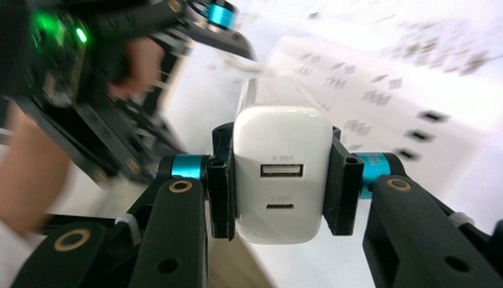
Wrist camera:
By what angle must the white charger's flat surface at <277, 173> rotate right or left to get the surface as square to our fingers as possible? turn it right by 1°
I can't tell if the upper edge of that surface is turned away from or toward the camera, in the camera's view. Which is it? toward
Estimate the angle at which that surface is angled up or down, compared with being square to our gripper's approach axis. down by 2°
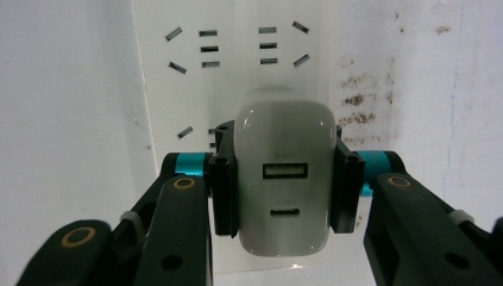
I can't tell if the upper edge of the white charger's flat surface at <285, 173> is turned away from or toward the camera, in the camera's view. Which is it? toward
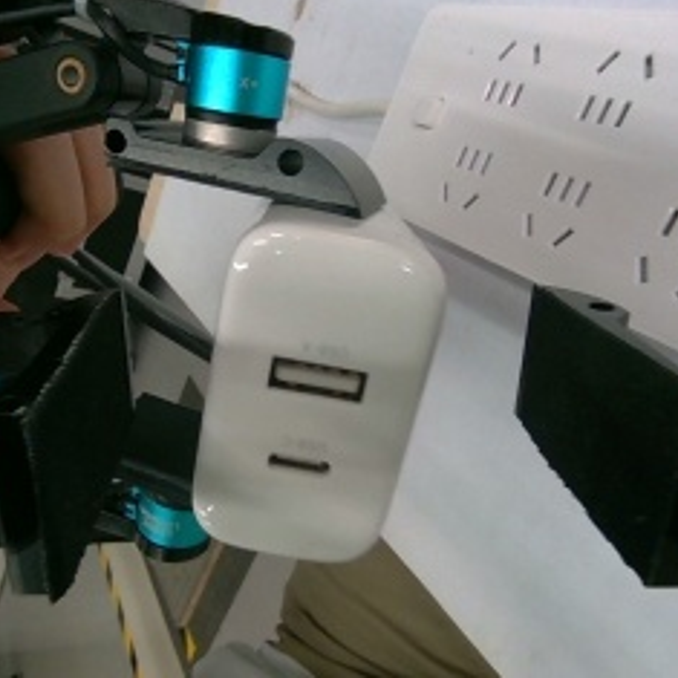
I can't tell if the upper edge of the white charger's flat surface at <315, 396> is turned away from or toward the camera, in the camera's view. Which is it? toward
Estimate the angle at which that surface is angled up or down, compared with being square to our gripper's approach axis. 0°
